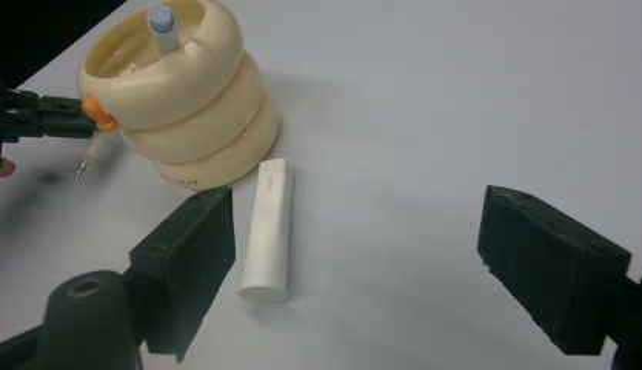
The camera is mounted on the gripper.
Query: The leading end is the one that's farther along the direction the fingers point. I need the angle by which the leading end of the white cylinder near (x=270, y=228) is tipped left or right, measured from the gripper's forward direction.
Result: 0 degrees
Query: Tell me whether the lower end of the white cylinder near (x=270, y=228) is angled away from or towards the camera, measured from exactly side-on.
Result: towards the camera
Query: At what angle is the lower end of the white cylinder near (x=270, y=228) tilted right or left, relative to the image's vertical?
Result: left by 7 degrees
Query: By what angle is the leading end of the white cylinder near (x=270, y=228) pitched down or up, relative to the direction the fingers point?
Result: up by 35 degrees
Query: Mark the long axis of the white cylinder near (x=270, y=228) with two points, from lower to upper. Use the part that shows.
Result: (x=261, y=302) and (x=278, y=158)
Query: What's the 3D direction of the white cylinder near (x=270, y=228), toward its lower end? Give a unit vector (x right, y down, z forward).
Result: (-0.01, 0.79, -0.61)
